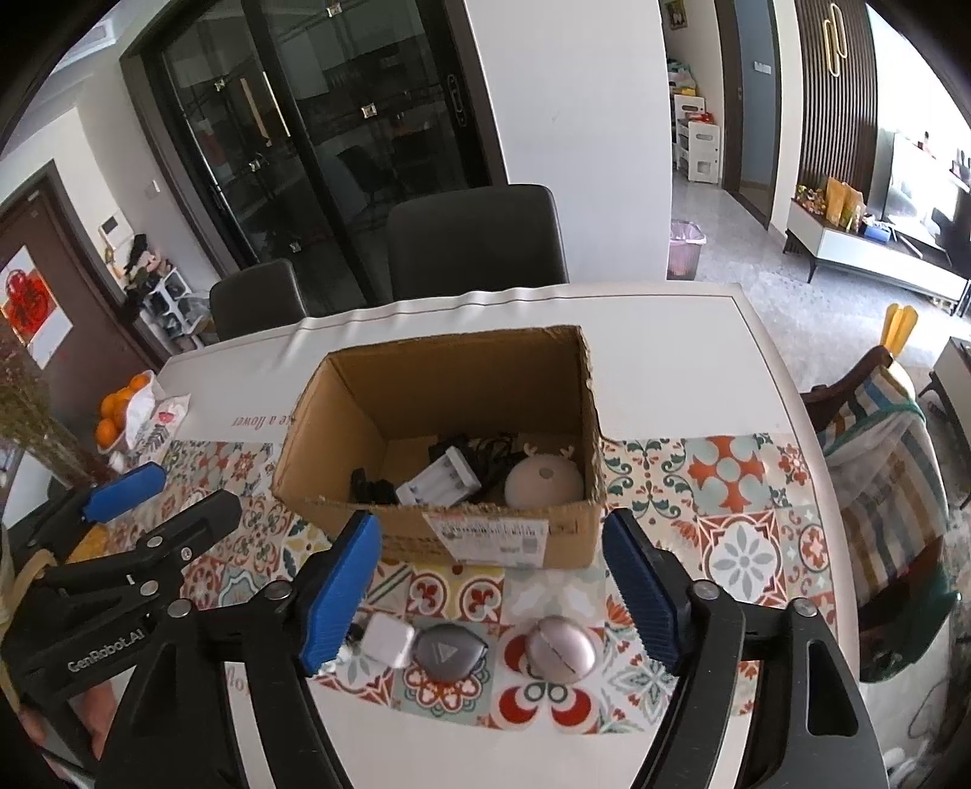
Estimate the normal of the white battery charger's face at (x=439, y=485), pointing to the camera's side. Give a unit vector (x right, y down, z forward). [-0.32, -0.48, -0.82]
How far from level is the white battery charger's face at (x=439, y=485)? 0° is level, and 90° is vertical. 12 deg
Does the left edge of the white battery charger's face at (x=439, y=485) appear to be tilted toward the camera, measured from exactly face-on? no
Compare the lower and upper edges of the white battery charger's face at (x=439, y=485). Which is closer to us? lower
